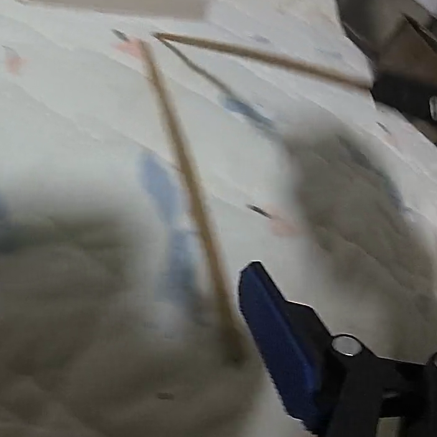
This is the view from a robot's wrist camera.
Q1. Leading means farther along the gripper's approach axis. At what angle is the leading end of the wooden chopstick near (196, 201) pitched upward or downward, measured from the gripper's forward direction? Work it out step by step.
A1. Ends: upper (144, 41); lower (239, 362)
Axis, lower to upper (right, down, forward): x=-0.27, y=-0.84, z=0.47
Fingers: x=-0.25, y=-0.39, z=0.88
Result: 35° up

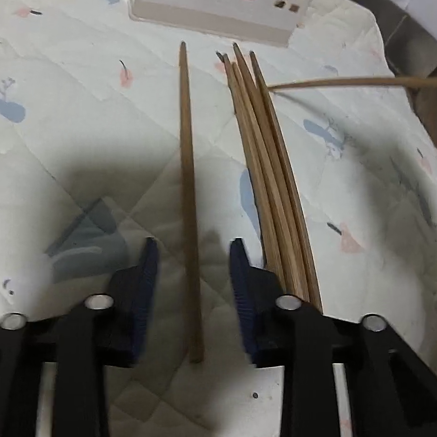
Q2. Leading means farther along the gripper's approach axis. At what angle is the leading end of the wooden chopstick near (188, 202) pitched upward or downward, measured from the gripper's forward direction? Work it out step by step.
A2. Ends: upper (182, 41); lower (196, 362)
Axis, lower to upper (right, down, forward): x=-0.09, y=-0.91, z=0.41
Fingers: x=-0.09, y=-0.41, z=0.91
Result: 41° up

